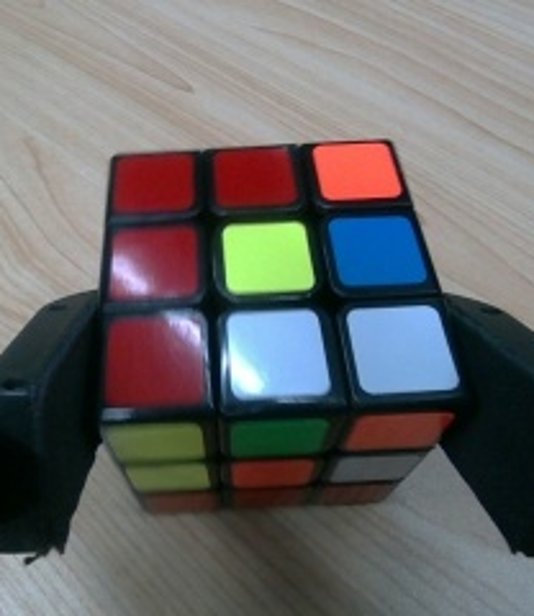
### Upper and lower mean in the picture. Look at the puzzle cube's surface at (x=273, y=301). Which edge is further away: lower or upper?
upper

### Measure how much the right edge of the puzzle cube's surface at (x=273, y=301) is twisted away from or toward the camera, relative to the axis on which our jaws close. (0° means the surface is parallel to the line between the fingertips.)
3° toward

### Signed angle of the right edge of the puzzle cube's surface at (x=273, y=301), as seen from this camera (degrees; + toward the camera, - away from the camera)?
-4

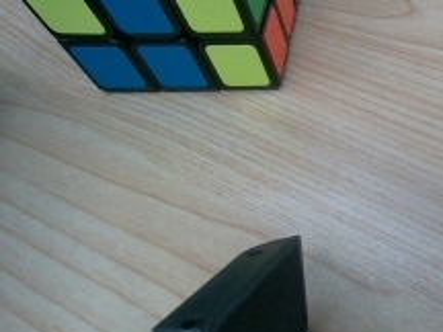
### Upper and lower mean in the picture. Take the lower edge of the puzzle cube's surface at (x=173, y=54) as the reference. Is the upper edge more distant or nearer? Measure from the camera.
nearer

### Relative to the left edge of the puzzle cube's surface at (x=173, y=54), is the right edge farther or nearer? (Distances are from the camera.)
nearer

